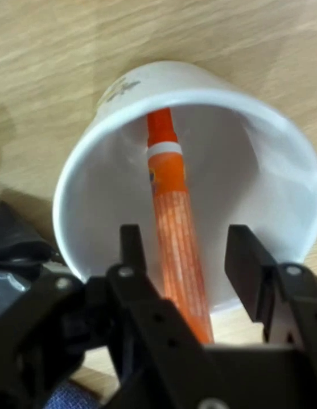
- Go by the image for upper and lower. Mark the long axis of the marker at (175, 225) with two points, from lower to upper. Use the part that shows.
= (195, 344) and (155, 110)
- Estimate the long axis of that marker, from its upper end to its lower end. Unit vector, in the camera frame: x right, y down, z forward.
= (0.14, 0.91, -0.39)
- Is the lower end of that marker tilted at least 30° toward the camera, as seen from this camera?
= No
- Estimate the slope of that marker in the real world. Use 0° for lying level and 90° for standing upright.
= 54°
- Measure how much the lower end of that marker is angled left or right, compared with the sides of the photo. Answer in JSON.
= {"direction": "right", "degrees": 10}
